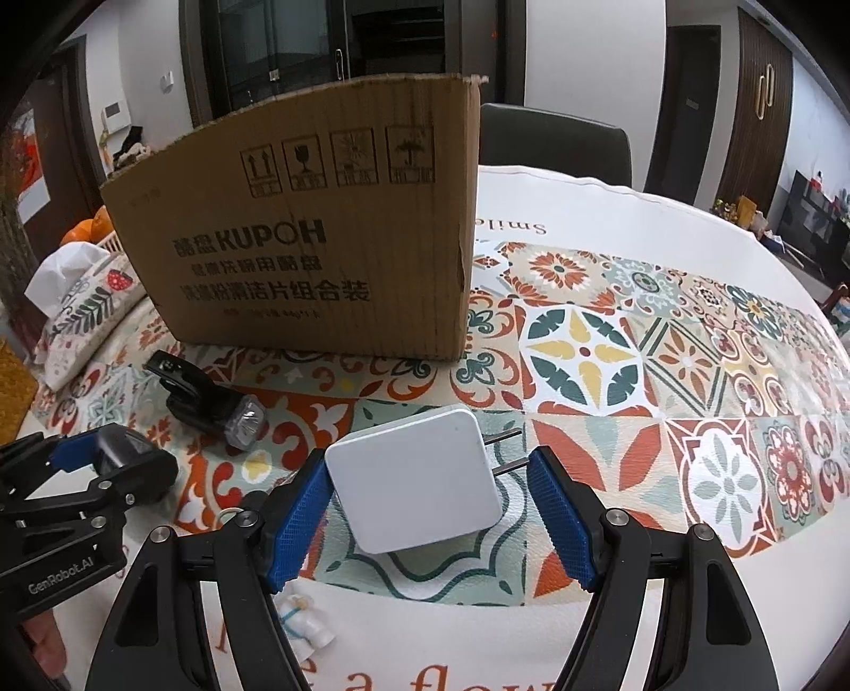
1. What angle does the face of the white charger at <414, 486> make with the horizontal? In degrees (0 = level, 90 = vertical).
40°
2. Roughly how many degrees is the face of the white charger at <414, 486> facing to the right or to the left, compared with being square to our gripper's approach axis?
left by 1°
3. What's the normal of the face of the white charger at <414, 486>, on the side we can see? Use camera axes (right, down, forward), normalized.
(-0.03, -0.07, -1.00)
